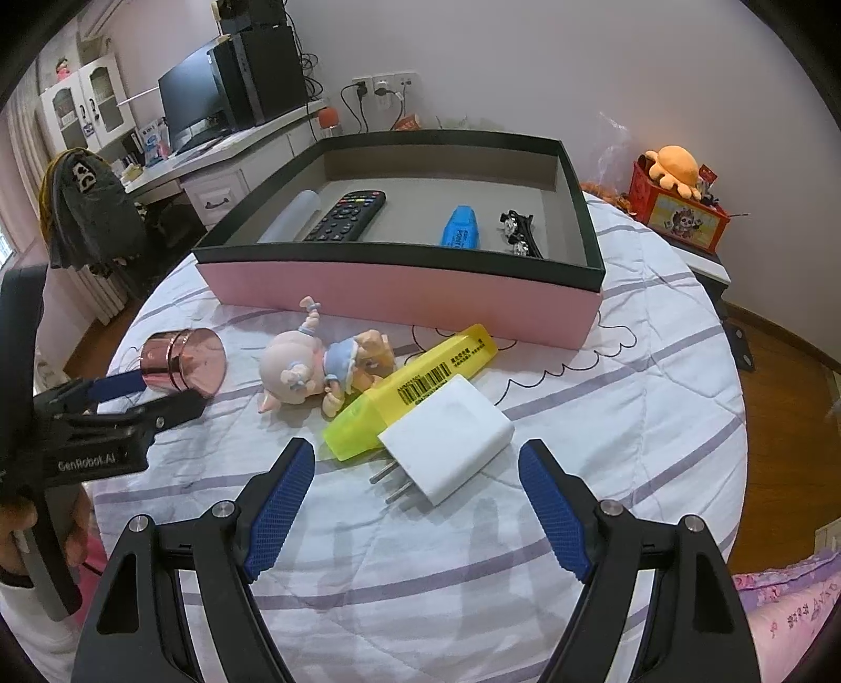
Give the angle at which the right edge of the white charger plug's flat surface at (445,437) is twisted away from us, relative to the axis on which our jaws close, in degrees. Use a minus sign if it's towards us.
-7

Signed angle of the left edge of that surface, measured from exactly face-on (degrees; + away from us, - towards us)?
2

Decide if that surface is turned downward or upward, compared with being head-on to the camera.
upward

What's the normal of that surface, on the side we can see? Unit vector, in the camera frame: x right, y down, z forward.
(-0.11, -0.60, -0.79)

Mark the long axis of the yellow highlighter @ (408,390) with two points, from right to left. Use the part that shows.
(487,332) and (329,447)

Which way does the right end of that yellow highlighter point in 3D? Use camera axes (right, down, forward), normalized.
(0.78, -0.54, 0.32)

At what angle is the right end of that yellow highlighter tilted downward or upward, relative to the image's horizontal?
upward by 36 deg

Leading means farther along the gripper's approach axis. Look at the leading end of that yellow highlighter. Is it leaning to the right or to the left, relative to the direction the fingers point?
to the right

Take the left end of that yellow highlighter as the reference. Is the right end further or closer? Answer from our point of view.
further

